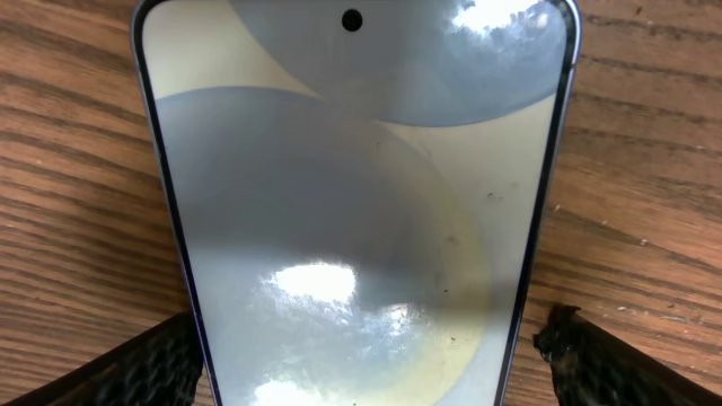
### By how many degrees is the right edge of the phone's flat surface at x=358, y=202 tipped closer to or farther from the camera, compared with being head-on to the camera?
1 degree closer.

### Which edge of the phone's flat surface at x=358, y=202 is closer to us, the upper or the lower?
Upper.

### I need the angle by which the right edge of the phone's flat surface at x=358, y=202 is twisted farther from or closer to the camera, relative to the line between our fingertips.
0 degrees.

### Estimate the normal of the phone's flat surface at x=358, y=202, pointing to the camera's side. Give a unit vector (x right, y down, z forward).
[-0.01, 0.38, -0.92]

